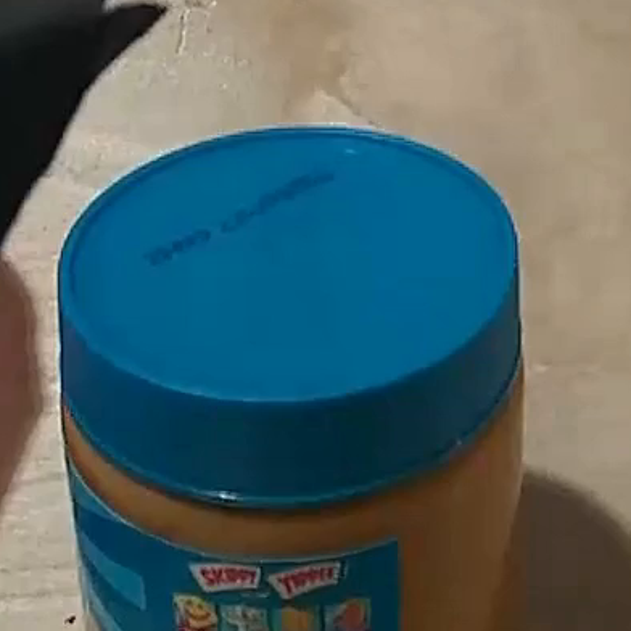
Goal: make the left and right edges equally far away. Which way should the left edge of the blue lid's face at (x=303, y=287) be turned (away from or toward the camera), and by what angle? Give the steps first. Normal (right, down, forward): (-0.03, -0.77, -0.63)
Result: turn it 3 deg toward the camera
